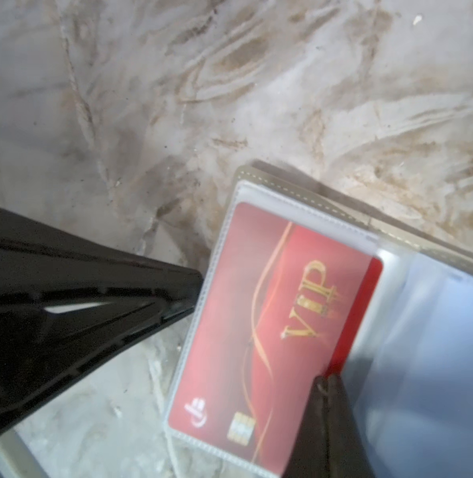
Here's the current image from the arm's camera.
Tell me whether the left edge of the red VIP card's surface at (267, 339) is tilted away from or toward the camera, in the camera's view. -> away
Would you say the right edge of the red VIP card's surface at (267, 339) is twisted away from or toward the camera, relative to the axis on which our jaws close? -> toward
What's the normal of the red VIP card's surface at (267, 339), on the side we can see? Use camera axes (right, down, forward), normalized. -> x=-0.46, y=0.06, z=-0.89
